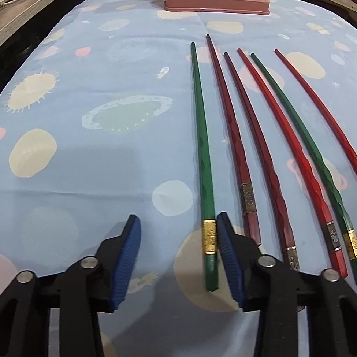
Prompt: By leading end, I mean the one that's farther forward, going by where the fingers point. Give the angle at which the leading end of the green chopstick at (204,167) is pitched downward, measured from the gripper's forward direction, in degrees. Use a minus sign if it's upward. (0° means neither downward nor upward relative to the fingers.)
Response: -42

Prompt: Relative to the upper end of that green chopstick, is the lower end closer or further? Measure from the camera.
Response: Closer

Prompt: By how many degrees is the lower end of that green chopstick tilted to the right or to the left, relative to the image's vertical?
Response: To the right by 4 degrees

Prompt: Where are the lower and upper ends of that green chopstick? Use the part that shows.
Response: (211,292) and (192,42)

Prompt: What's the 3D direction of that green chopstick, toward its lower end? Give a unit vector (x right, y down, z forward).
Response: x=0.01, y=0.89, z=-0.47

